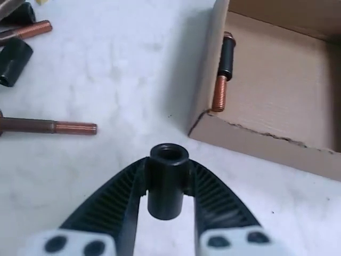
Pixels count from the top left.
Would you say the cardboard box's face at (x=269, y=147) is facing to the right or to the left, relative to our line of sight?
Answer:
To the left
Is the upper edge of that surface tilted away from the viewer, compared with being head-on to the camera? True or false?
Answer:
False
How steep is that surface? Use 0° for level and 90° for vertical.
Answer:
88 degrees
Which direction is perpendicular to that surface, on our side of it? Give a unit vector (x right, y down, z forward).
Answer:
(-0.25, 0.91, -0.34)
